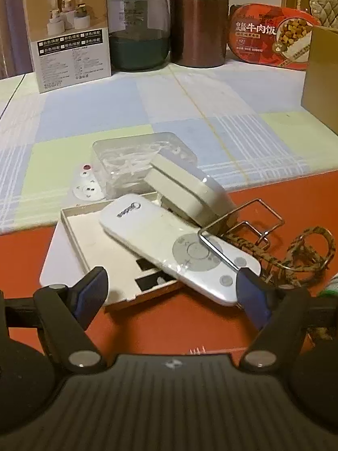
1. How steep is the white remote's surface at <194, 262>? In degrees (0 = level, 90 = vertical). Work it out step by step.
Normal (right, down, forward): (0.06, -0.68, -0.73)
Up: (0.00, -0.66, -0.75)
Result: 4°.
